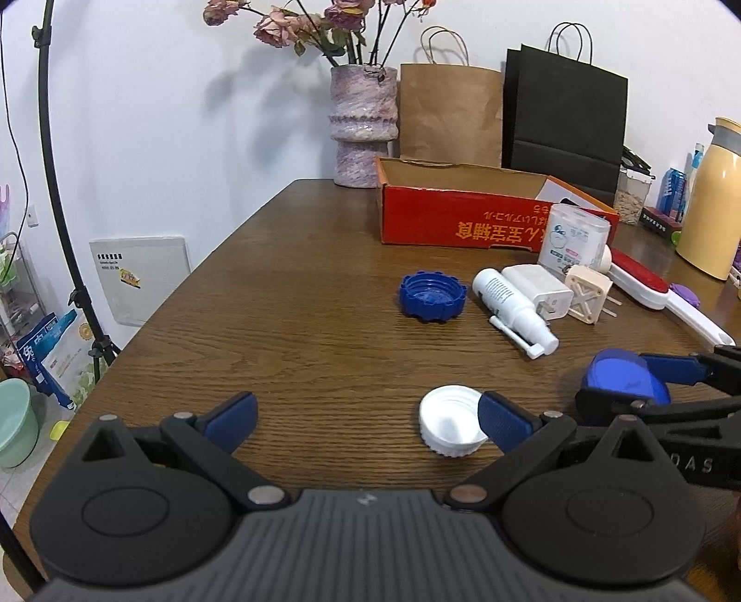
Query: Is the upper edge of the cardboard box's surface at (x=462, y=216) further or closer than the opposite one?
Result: closer
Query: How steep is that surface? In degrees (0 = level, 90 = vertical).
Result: 87°
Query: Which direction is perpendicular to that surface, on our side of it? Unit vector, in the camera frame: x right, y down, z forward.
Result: x=0.00, y=0.58, z=-0.82
